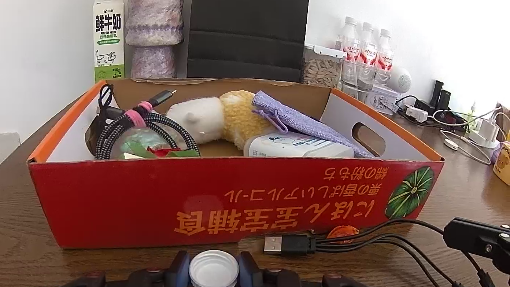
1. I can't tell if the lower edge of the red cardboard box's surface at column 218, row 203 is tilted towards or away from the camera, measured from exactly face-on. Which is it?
Away from the camera.
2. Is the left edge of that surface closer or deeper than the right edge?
Closer.
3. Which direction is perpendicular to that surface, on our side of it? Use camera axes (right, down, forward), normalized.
[0.27, 0.48, -0.83]
